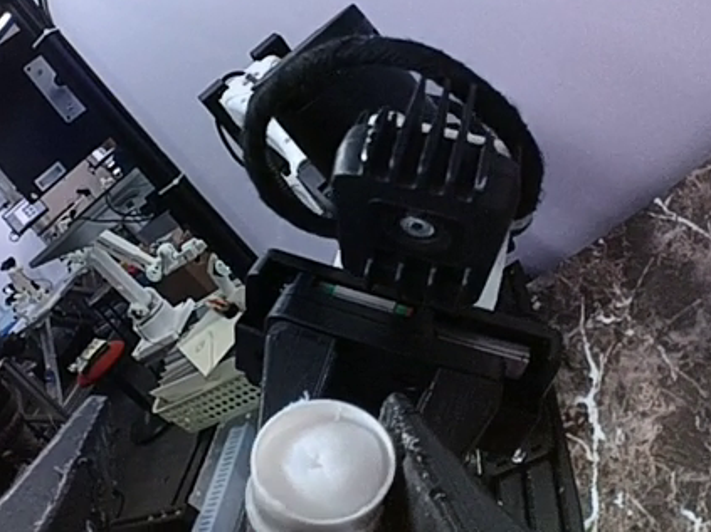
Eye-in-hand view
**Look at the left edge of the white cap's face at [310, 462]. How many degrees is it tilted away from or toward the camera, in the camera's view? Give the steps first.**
Normal (right, down, forward): (0.14, -0.42, -0.90)
Result: 5° toward

